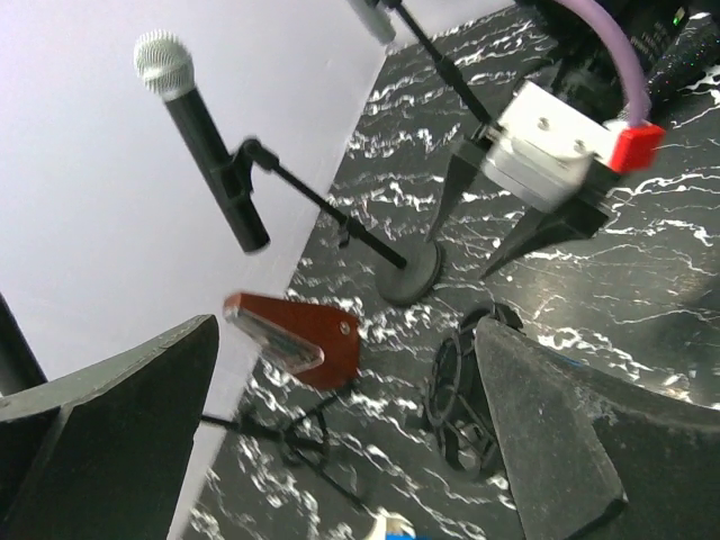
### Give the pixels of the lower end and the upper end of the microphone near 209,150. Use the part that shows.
262,248 and 146,34

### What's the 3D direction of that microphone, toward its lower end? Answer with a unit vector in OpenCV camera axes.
x=0.29, y=0.75, z=0.59

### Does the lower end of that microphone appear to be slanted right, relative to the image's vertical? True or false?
true

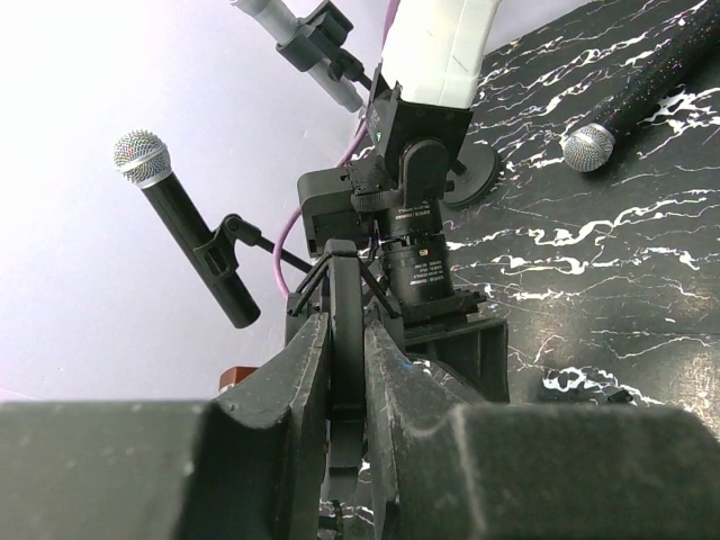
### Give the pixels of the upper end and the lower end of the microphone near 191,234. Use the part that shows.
126,134 and 250,324

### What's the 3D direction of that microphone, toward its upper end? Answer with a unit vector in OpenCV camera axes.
x=-0.36, y=-0.80, z=-0.48

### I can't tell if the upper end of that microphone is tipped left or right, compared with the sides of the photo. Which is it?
left

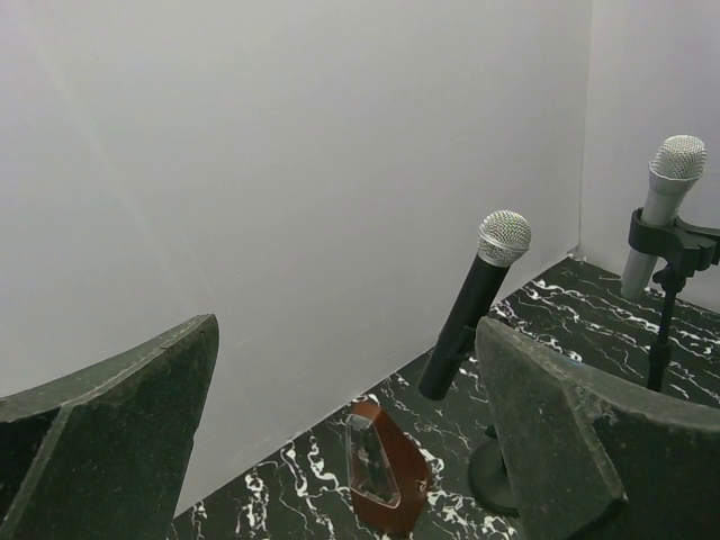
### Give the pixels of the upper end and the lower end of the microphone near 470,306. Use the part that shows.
515,212 and 427,397

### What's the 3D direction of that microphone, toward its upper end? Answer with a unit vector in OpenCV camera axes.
x=0.27, y=-0.85, z=-0.46

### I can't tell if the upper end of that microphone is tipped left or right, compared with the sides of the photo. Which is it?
right

